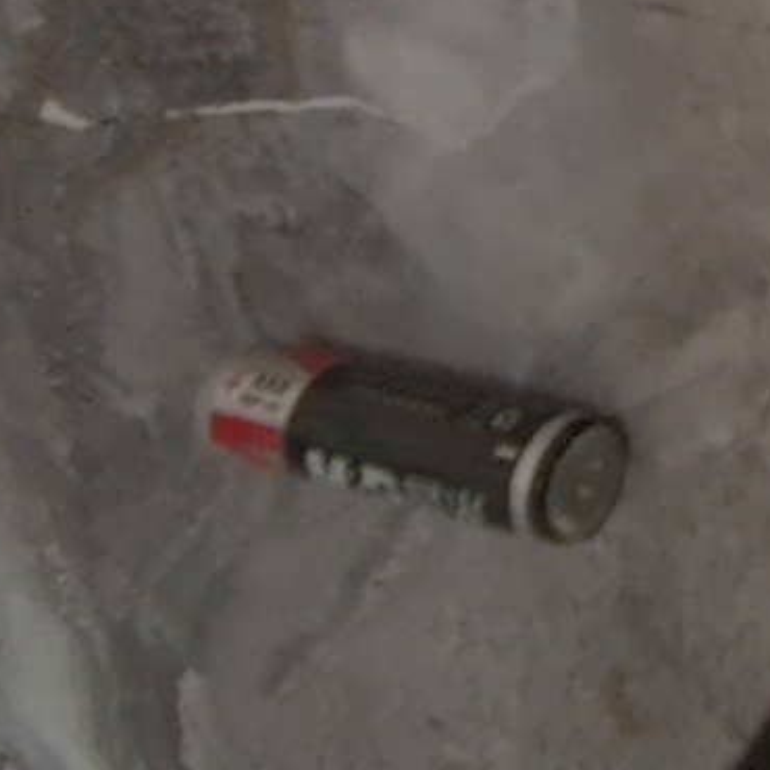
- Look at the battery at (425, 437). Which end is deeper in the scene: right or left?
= left
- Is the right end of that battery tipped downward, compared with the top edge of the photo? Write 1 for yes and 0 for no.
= 1
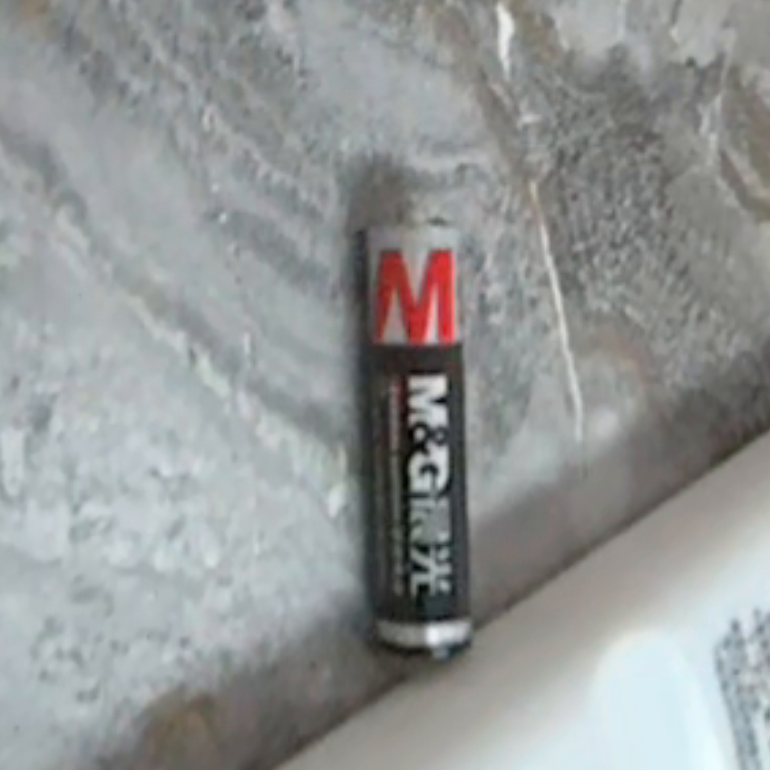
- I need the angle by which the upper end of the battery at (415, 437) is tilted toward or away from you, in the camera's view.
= 12 deg toward
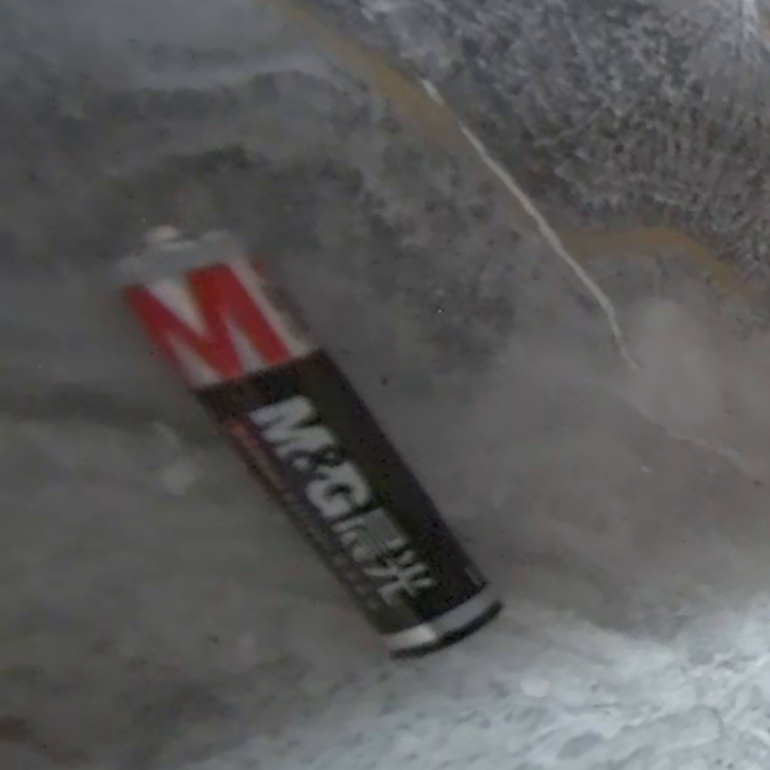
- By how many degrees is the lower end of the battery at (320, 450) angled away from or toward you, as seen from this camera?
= 6 deg away
